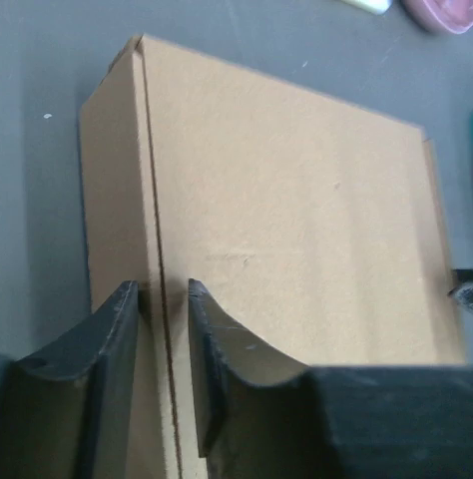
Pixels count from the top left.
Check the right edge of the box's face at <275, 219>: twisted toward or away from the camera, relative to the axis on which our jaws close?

away

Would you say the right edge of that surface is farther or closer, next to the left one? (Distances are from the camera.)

farther

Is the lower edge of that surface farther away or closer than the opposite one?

closer

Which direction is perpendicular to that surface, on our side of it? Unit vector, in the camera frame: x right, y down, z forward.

x=0.68, y=-0.15, z=-0.72

